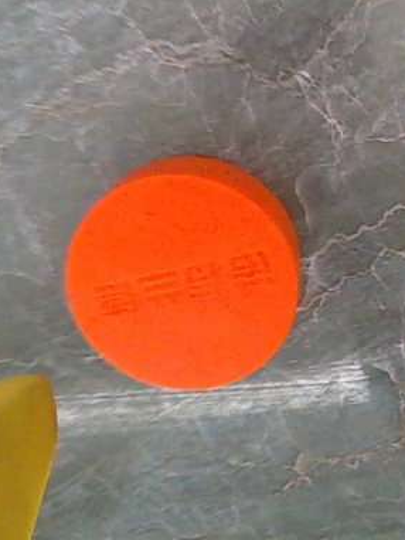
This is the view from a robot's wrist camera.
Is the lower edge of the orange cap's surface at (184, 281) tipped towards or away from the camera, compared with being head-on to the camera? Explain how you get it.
Normal (right, down, forward): [-0.15, 0.37, -0.92]
Result: away
